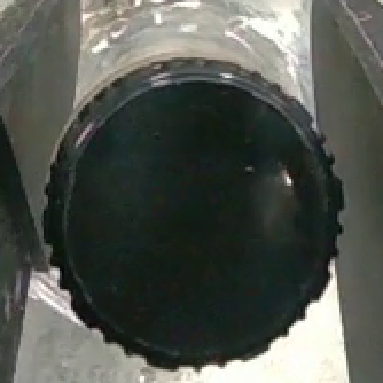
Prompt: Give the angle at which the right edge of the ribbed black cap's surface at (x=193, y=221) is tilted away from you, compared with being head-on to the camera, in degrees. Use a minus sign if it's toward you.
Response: 2

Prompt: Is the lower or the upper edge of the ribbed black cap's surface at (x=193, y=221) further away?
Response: the lower edge

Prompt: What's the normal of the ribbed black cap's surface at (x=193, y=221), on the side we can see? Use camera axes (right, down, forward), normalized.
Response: x=0.04, y=0.17, z=-0.99

